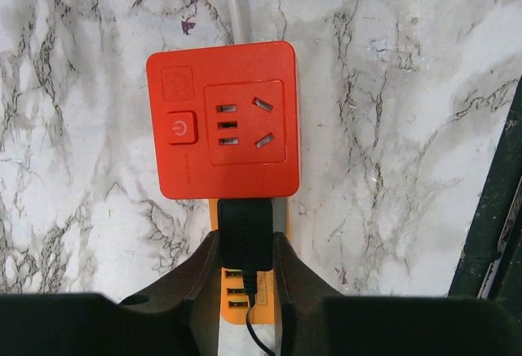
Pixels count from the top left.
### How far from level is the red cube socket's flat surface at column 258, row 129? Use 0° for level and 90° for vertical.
4°

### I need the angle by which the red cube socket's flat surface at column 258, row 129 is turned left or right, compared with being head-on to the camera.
6° left

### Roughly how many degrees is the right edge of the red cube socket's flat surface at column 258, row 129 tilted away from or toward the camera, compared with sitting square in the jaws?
5° toward the camera

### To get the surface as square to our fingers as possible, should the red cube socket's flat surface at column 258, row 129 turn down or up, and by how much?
Turn it 33° down

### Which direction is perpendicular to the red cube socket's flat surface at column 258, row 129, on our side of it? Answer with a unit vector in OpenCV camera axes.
(-0.09, 0.23, -0.97)

